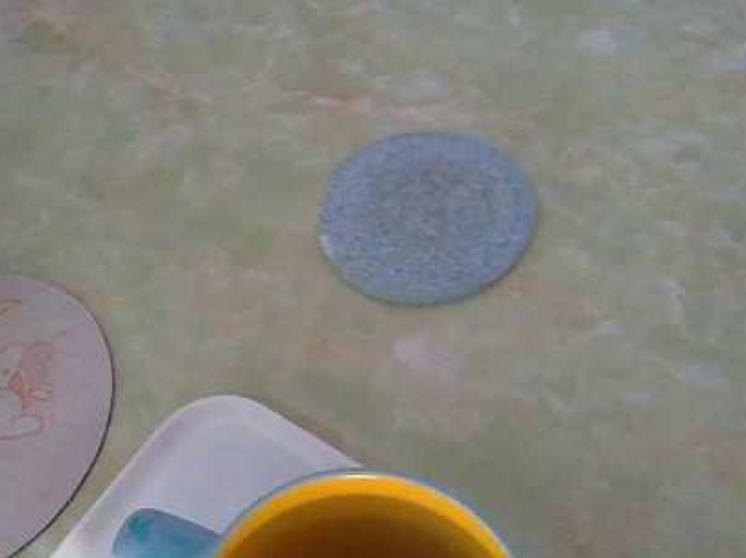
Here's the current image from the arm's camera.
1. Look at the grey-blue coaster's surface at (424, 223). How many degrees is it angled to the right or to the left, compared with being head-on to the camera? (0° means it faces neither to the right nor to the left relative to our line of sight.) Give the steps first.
Normal (right, down, forward): (-0.07, -0.60, -0.79)
Result: 1 degree left.
